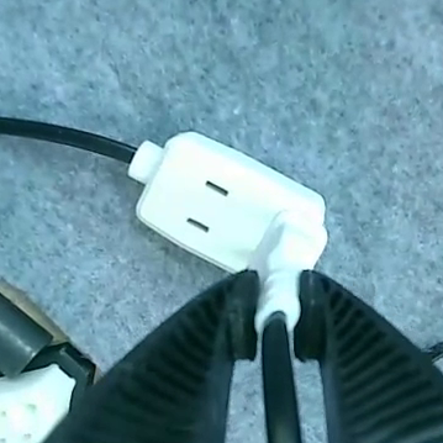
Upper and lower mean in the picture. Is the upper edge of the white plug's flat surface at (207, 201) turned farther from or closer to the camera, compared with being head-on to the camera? Closer.
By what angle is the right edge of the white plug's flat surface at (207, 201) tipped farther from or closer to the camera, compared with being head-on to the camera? 16 deg closer.
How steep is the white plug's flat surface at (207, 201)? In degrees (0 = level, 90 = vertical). 2 deg.
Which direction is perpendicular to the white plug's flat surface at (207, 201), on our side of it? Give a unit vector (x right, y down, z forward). (-0.24, 0.27, -0.93)
